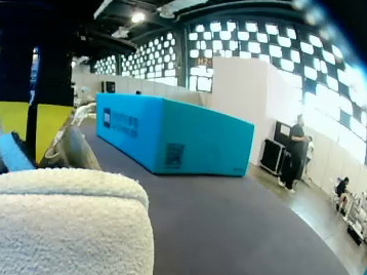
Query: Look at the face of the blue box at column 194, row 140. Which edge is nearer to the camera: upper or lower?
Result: upper
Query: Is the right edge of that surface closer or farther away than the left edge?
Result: farther away
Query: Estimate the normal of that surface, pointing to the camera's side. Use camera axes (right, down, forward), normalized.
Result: x=0.61, y=0.24, z=-0.75
